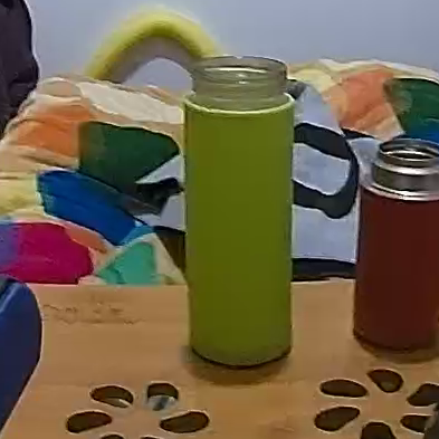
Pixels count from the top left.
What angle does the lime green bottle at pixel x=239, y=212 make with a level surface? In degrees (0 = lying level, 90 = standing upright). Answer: 90 degrees.
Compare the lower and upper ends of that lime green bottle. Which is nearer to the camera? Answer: The upper end.
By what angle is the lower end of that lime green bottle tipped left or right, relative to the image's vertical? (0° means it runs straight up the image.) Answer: 0 degrees.
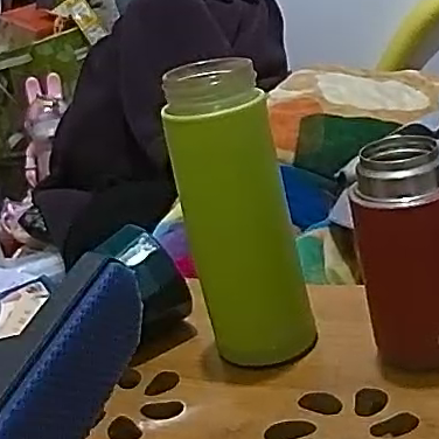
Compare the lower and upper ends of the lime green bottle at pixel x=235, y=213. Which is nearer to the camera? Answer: The upper end.
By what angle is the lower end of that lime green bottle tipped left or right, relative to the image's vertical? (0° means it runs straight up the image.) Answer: Right by 14 degrees.
